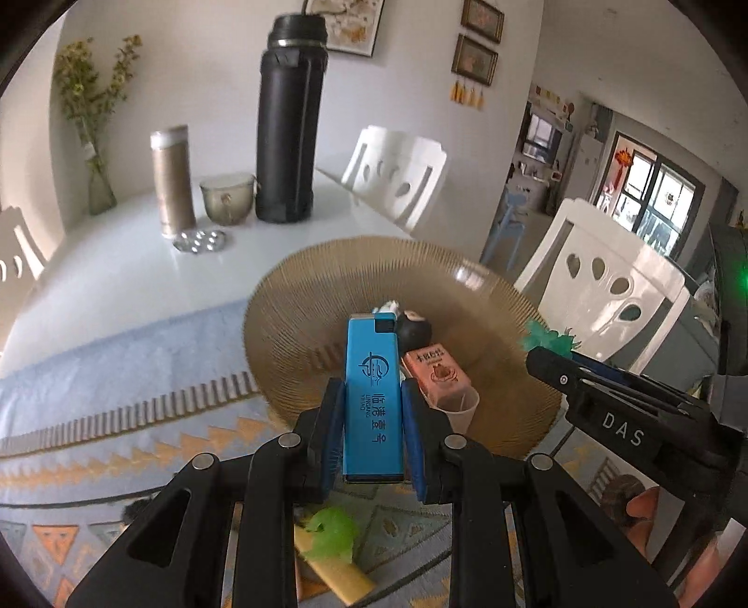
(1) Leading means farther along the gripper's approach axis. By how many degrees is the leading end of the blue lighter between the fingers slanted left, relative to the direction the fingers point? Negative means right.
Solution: 0
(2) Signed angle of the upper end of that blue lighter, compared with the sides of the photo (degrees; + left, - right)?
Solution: 0
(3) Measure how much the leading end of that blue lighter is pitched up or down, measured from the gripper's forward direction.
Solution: 34 degrees up
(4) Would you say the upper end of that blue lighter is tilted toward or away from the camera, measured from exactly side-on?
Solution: Away
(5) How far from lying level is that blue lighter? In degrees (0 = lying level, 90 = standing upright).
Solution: 9 degrees
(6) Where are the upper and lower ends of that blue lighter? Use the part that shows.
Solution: (373, 312) and (374, 483)
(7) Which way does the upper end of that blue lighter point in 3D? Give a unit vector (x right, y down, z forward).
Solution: [-0.01, -0.74, 0.67]
